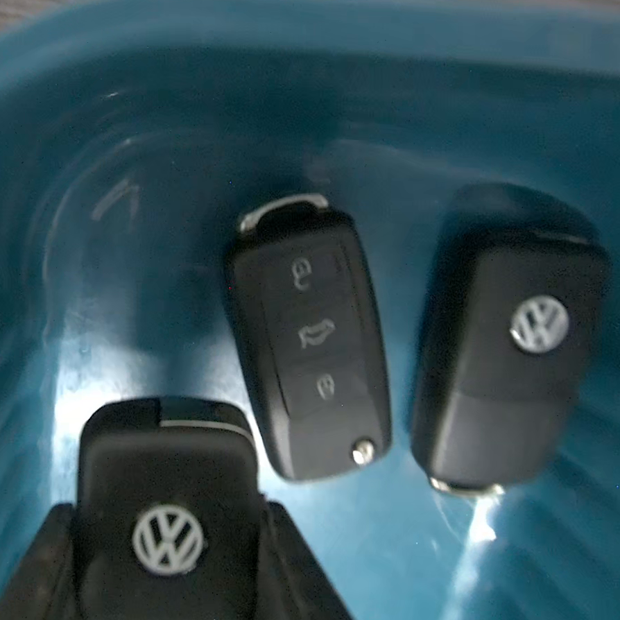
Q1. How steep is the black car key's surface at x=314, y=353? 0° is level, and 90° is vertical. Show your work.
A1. Normal (right, down, forward): (0.27, 0.29, -0.92)
Up: (0.28, 0.36, -0.89)
Result: 4°

